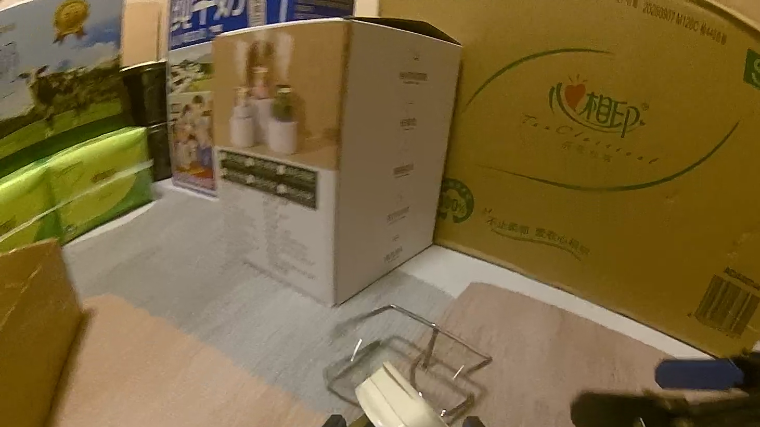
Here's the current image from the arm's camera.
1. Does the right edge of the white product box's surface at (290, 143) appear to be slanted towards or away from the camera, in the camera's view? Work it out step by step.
Normal (right, down, forward): x=-0.57, y=0.26, z=-0.78
Result: towards
